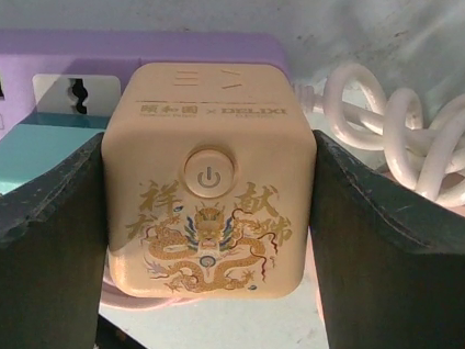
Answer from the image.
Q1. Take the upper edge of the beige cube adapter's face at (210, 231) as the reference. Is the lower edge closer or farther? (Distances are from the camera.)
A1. farther

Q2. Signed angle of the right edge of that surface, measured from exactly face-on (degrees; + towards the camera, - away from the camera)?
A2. -1

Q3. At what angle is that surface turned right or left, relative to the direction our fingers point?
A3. 2 degrees right

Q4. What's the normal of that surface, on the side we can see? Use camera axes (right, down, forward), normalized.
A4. (0.06, 0.41, -0.91)

